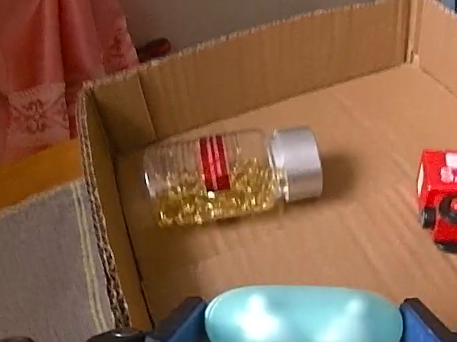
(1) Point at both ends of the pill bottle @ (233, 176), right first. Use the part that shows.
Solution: (320, 163) and (145, 190)
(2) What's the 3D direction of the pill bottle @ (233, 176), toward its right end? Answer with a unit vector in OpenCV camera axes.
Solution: [0.99, -0.15, 0.01]
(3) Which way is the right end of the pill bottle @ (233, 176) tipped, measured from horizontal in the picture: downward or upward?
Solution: Up.
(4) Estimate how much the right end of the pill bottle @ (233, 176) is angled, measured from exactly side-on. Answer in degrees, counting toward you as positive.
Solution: -1
